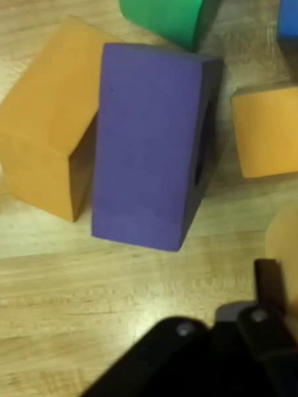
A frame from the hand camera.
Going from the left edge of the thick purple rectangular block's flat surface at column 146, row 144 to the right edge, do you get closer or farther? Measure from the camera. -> Closer.
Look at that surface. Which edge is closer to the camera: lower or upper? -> Upper.
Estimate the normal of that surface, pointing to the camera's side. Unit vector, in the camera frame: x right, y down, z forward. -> (-0.22, 0.27, -0.94)
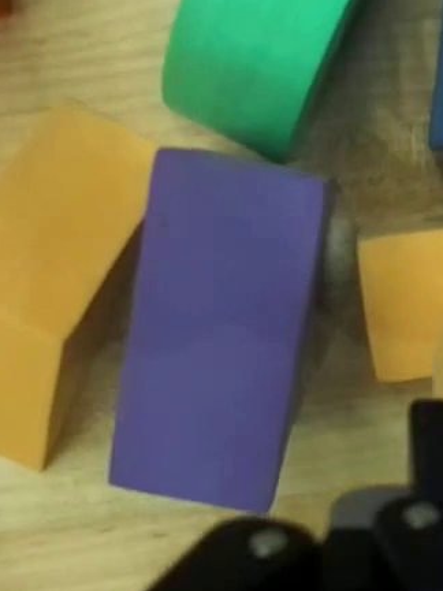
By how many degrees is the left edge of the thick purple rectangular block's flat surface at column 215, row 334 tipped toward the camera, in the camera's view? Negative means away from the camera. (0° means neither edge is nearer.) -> -8
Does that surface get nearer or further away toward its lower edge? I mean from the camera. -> Further away.
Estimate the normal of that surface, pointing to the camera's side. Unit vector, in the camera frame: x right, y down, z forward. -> (-0.13, 0.11, -0.99)
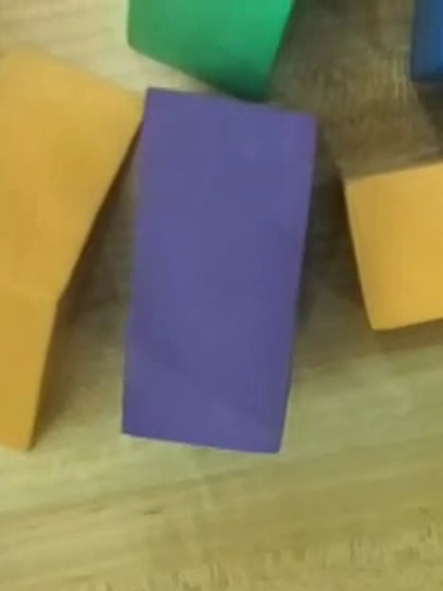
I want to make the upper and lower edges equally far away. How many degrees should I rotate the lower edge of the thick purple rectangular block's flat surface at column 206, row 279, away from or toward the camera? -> Turn it 6° toward the camera.
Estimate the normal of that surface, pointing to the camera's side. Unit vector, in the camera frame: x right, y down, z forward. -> (-0.06, 0.11, -0.99)
